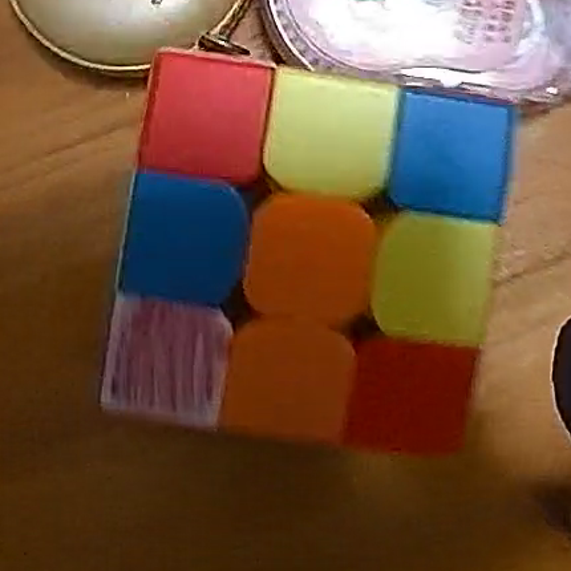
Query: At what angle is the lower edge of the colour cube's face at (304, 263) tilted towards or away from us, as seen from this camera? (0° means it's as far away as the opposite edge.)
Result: Away by 5 degrees.
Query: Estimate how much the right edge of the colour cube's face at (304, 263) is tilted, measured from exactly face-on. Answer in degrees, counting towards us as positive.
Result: -2
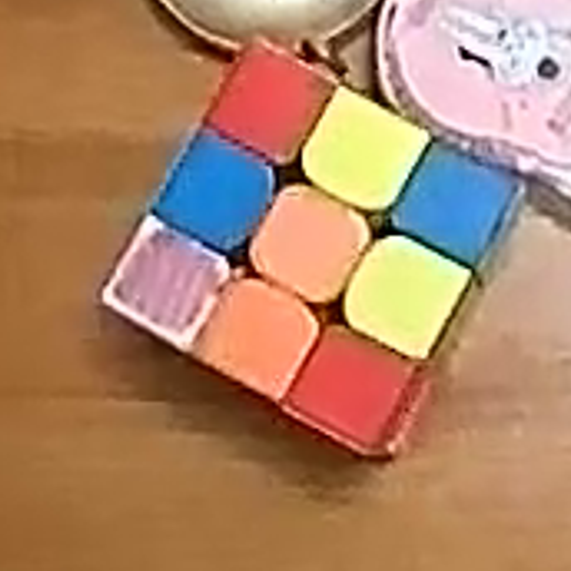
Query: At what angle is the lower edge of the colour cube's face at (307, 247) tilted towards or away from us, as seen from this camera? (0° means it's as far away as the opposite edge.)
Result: Towards by 4 degrees.
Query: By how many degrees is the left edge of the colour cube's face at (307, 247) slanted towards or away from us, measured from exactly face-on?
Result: Away by 5 degrees.
